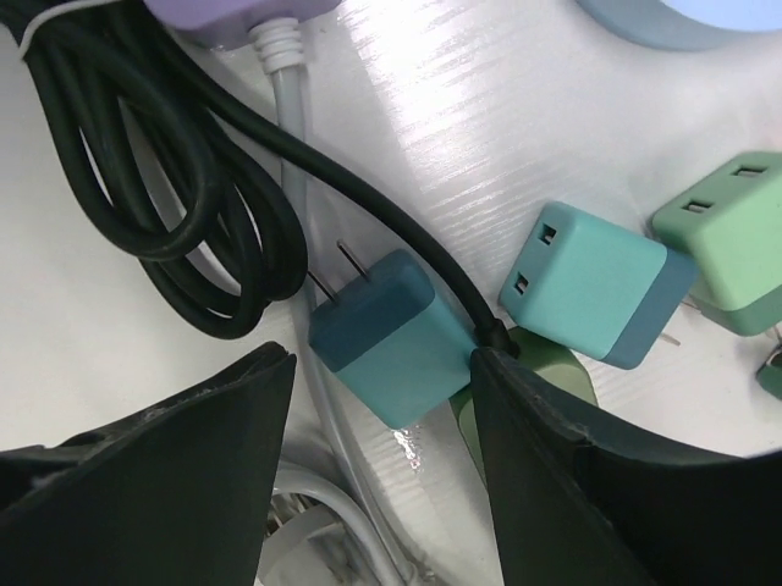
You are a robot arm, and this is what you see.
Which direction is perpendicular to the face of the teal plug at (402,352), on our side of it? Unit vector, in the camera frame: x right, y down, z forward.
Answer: (0.09, 0.37, -0.92)
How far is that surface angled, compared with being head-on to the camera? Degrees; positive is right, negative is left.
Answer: 7
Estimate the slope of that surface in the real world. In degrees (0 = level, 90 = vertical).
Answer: 2 degrees
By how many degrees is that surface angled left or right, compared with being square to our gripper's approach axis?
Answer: Right by 5 degrees
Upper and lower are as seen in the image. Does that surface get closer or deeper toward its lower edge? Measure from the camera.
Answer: Deeper
